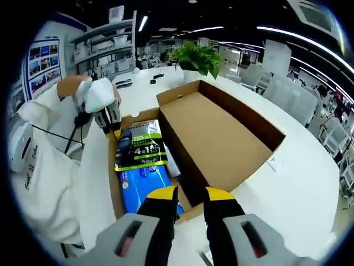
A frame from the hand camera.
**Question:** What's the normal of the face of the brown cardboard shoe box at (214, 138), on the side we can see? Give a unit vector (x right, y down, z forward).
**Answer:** (-0.20, -0.69, -0.70)

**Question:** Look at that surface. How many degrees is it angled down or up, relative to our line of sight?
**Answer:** Up by 41°.

